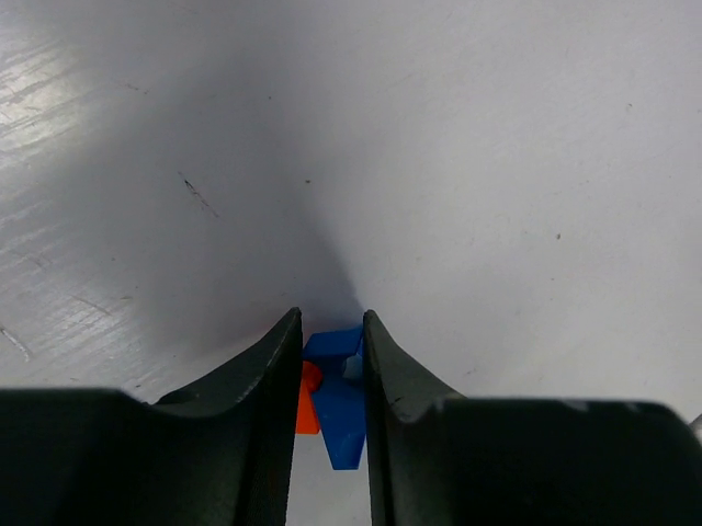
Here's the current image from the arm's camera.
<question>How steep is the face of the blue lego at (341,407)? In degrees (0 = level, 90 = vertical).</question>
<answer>37°</answer>
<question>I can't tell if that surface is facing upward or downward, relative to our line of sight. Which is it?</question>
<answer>down</answer>
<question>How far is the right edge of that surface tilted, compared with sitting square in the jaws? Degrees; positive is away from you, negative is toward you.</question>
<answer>-6</answer>
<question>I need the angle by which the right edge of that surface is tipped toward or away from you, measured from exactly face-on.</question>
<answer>toward by 9°</answer>
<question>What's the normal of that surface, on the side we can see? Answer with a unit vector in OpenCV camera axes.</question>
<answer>x=-0.12, y=0.08, z=-0.99</answer>
